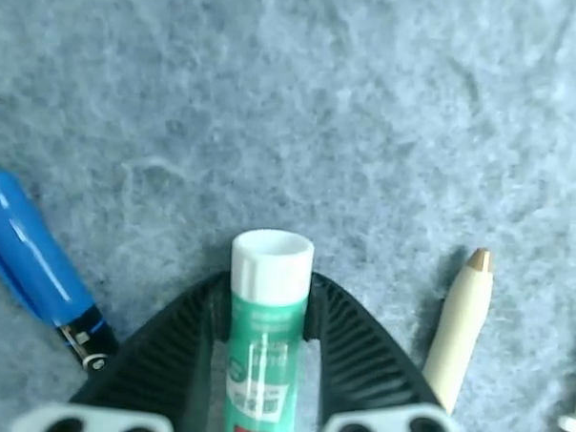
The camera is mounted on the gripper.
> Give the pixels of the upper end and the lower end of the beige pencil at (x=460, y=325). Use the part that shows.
(x=486, y=249) and (x=432, y=405)
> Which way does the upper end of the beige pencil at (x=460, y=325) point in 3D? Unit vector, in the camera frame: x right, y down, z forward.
[0.20, -0.94, -0.28]
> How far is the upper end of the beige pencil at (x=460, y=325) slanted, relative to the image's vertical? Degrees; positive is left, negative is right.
-19
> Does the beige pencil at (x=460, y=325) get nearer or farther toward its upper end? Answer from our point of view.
Nearer.
